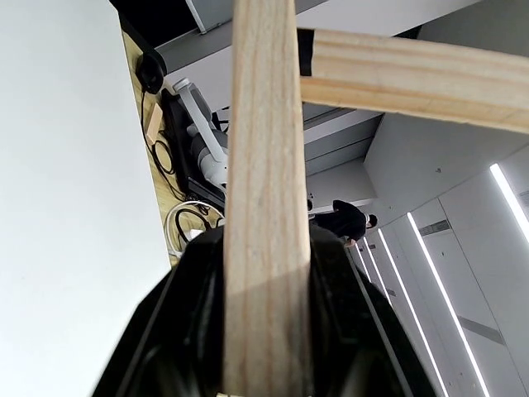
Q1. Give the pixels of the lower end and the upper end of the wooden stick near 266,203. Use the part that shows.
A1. 271,396 and 261,0

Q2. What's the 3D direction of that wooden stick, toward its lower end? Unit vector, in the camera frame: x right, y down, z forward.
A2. (0.02, 0.93, -0.35)

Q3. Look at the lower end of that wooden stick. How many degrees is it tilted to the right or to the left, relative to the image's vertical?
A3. 1° to the right.

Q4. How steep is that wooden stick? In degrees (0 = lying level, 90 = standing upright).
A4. 14°.

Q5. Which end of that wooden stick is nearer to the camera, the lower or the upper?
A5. The lower end.

